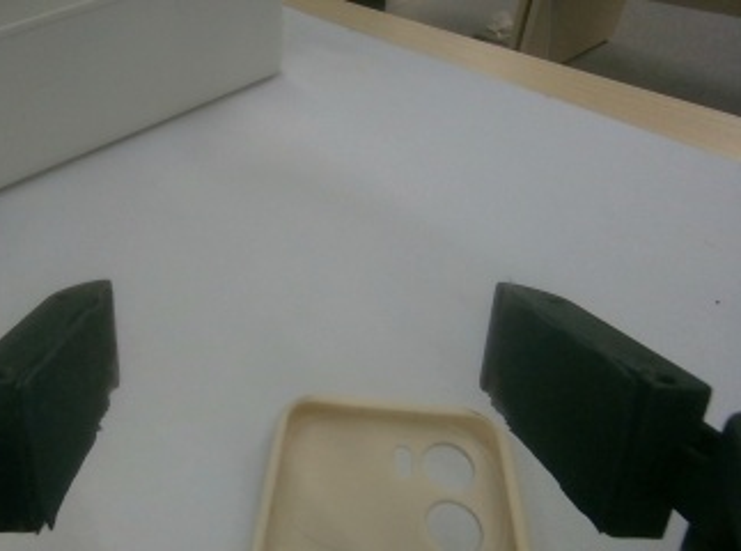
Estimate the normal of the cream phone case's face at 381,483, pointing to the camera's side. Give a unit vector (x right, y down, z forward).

(0.05, -0.69, -0.73)

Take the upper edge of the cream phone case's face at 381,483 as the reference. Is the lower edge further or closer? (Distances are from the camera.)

closer

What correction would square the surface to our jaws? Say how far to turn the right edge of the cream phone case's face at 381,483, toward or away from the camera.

turn it away from the camera by 7 deg

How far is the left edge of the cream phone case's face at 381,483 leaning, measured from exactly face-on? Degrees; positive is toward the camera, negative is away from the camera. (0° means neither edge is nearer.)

5

